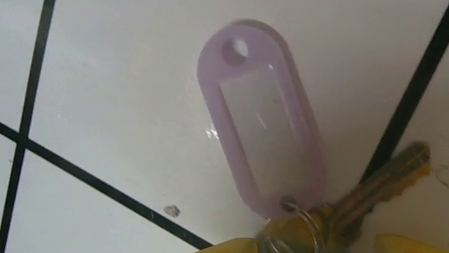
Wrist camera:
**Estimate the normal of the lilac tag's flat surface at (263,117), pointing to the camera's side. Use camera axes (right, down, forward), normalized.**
(-0.45, 0.24, -0.86)

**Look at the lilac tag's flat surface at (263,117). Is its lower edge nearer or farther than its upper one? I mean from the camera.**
farther

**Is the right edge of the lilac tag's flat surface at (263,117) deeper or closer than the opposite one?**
closer

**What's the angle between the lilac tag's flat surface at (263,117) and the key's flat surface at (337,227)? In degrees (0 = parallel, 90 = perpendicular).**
3°

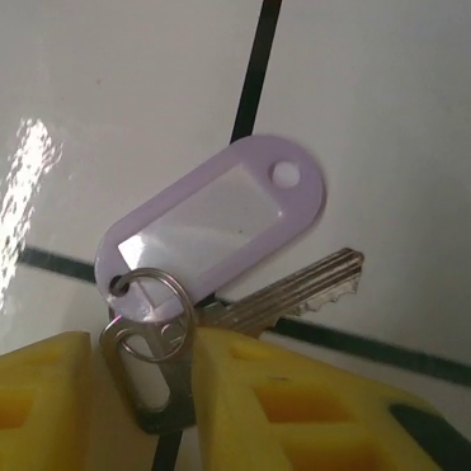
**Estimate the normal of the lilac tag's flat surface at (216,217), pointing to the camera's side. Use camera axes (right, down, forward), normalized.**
(0.08, -0.11, -0.99)

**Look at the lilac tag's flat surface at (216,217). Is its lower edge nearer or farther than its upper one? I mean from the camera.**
nearer

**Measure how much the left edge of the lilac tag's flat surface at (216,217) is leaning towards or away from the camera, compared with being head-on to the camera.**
towards the camera by 3°

